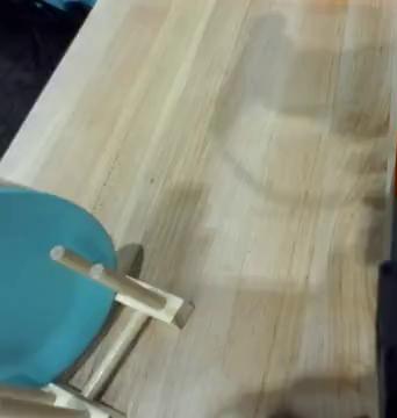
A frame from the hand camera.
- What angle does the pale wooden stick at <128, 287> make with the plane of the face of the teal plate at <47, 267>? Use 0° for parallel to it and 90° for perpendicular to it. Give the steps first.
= Ends: left <90, 268>; right <164, 305>
Axis, right to left (right, down, forward): (-0.42, -0.46, -0.78)
Other normal: (0.63, 0.29, -0.72)
Result: 9°
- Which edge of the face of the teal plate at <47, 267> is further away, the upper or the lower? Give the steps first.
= Normal (right, down, forward): (0.63, 0.29, -0.72)
Result: lower
